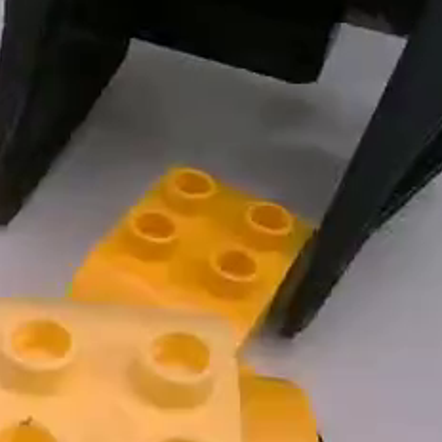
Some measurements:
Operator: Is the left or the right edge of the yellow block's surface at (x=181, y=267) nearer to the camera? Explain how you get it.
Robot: Normal (right, down, forward): x=0.26, y=-0.73, z=-0.63
Result: The left edge
